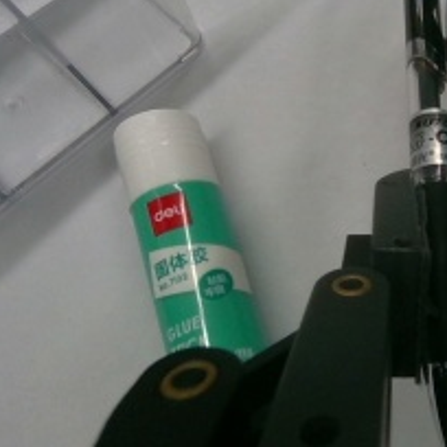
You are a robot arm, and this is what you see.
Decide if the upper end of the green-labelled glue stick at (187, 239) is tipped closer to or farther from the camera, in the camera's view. Farther.
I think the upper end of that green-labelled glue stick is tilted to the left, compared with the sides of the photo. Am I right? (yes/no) Yes.
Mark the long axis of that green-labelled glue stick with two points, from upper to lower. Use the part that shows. (152, 111) and (222, 368)
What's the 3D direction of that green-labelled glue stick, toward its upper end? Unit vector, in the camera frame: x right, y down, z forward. x=-0.27, y=-0.89, z=0.37
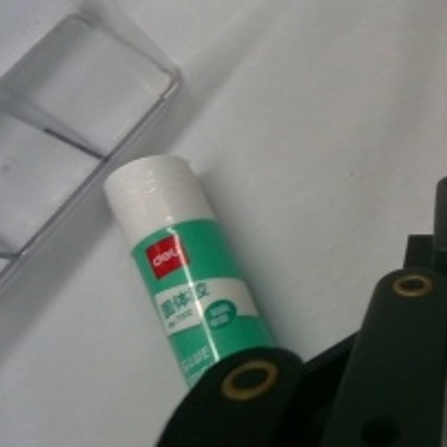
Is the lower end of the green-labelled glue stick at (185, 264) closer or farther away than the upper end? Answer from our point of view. Closer.
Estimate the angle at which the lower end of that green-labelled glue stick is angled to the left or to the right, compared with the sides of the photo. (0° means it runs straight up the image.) 24° right.
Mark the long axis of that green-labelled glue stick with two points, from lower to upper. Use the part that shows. (231, 367) and (138, 159)
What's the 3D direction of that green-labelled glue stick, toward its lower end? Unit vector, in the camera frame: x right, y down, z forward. x=0.38, y=0.84, z=-0.39
